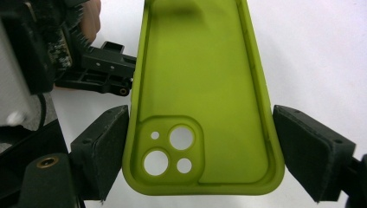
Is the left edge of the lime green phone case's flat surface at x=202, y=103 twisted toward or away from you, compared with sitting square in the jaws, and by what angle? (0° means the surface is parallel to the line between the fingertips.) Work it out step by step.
Normal (right, down, forward): x=0.01, y=-0.42, z=-0.91
Line between the fingertips: x=1.00, y=0.01, z=0.01
Result: 0°
